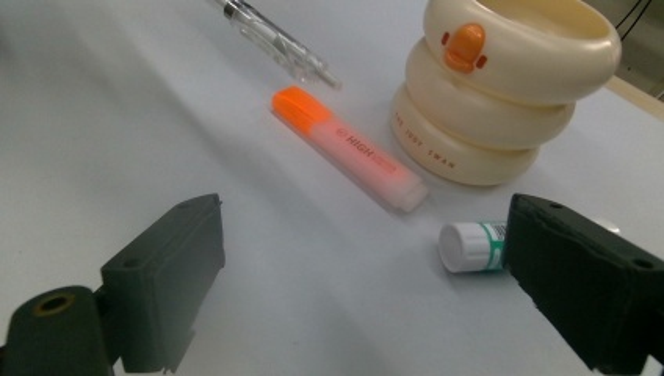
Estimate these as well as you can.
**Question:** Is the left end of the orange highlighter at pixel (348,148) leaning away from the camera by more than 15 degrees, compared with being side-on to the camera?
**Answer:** yes

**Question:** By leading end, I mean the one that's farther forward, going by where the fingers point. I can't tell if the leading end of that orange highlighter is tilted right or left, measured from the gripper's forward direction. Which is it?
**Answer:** left

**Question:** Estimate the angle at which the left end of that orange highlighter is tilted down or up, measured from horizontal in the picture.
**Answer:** 38 degrees up

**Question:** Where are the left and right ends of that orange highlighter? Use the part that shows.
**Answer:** (276,92) and (419,203)

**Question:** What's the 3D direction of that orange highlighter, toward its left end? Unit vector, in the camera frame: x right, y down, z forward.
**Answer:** x=-0.71, y=-0.61, z=0.36

